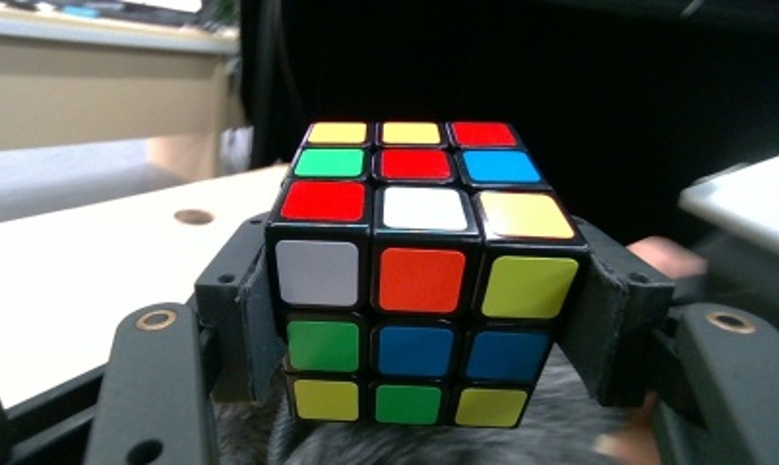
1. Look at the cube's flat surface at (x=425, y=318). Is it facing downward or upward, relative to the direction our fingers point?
down
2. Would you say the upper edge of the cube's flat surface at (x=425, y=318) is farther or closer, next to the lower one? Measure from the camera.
closer
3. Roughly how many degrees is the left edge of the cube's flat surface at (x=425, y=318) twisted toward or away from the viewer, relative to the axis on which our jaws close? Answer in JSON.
{"direction": "away", "degrees": 3}
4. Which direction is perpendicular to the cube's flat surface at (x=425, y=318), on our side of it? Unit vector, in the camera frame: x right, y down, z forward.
x=-0.02, y=0.50, z=-0.86
